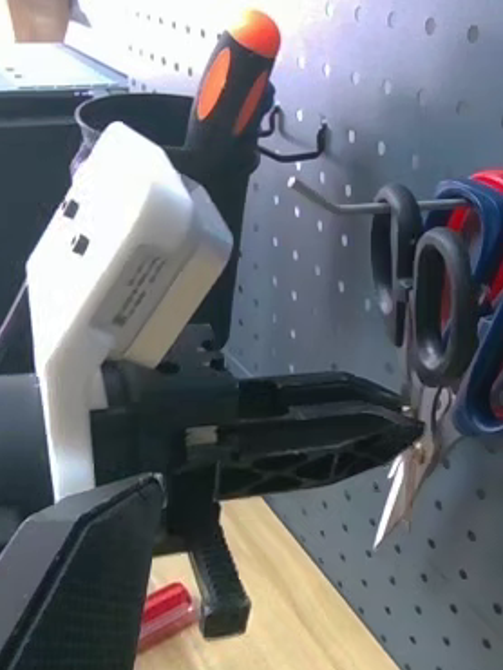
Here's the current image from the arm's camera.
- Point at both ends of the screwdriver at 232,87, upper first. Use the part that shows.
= 267,16 and 199,155
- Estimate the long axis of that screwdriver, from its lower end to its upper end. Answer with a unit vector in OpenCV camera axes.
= [0.42, -0.60, -0.68]
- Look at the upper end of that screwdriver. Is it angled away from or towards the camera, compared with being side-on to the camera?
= towards the camera
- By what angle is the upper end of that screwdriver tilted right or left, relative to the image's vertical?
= 26 deg right
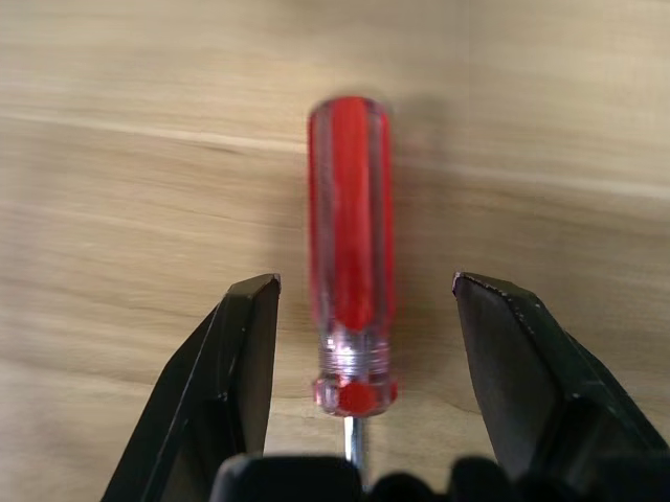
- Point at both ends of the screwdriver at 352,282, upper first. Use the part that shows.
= 349,96 and 355,480
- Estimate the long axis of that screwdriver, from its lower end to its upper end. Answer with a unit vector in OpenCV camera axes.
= [-0.01, -0.99, 0.11]
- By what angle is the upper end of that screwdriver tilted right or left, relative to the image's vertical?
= 1 deg left
